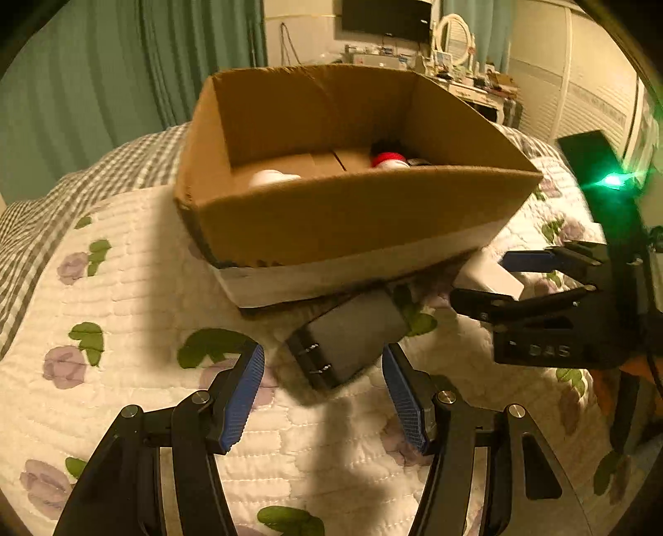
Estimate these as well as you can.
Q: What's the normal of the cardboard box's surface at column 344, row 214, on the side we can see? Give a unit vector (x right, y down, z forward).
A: [0.32, 0.80, -0.50]
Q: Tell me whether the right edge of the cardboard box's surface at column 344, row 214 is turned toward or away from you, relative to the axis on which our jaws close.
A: away from me
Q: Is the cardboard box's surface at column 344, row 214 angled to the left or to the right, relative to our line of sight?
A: to the right
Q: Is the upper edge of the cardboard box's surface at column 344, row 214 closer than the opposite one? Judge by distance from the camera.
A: yes
